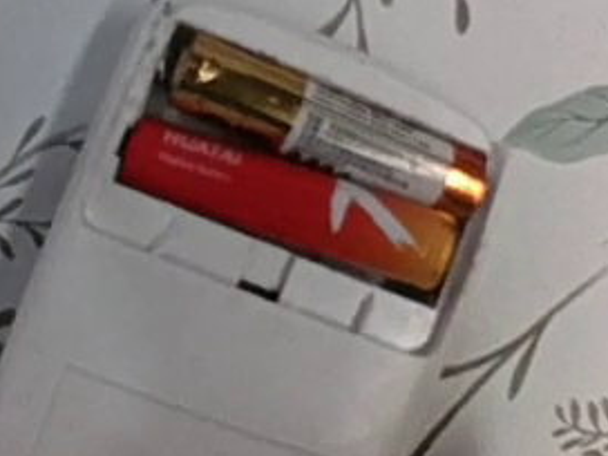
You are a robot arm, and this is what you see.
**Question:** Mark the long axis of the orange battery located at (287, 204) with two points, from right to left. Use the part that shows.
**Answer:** (451, 262) and (124, 146)

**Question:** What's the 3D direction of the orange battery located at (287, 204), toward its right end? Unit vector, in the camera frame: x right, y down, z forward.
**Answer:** x=0.93, y=0.33, z=0.17

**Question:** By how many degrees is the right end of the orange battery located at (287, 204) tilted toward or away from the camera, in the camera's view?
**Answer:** away by 8°

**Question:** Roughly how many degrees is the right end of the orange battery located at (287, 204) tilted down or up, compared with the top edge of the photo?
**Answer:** down by 19°

